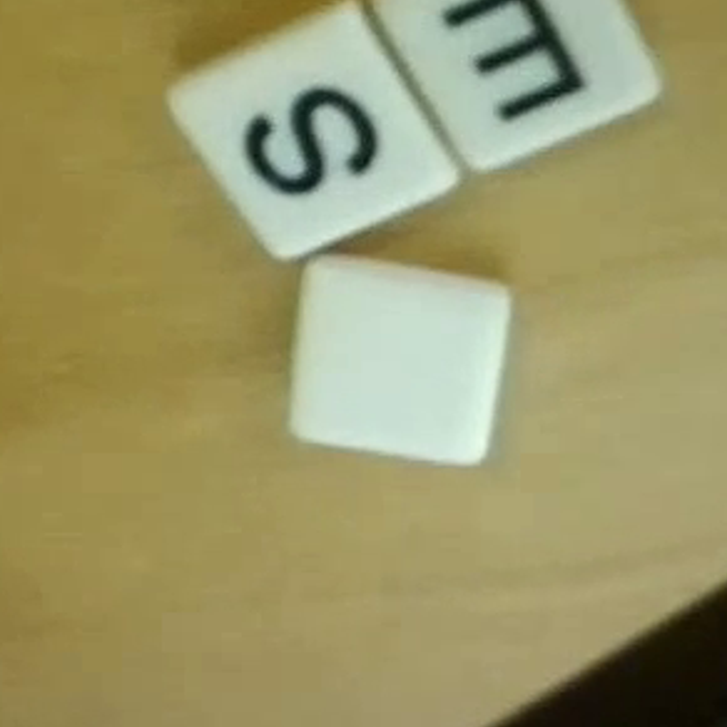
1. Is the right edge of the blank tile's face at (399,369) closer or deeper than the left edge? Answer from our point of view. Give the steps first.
Normal (right, down, forward): [-0.18, 0.52, -0.84]
Result: closer
